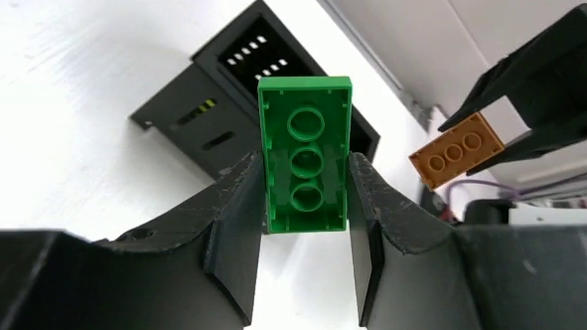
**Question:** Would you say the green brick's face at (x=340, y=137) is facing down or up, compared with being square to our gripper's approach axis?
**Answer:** Up

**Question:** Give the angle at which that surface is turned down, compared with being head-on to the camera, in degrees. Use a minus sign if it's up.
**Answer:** 31

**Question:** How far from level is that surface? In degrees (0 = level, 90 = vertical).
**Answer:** 62°

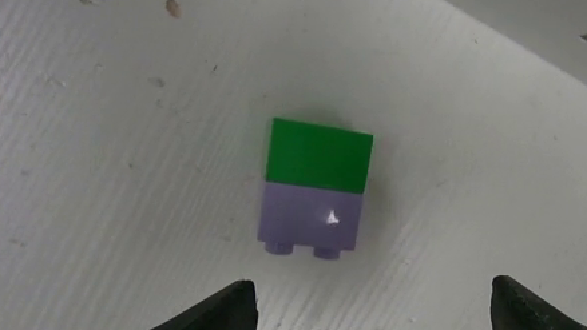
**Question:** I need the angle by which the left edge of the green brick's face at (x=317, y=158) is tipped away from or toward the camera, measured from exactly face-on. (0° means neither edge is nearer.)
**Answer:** Toward by 8°

